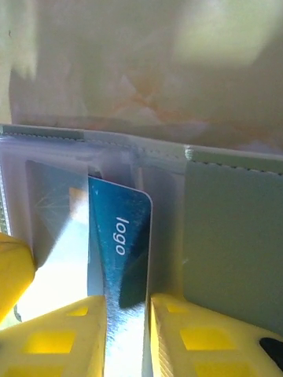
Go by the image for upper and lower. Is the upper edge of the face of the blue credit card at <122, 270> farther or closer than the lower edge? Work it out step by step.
Normal (right, down, forward): x=-0.49, y=0.28, z=-0.83
Result: closer
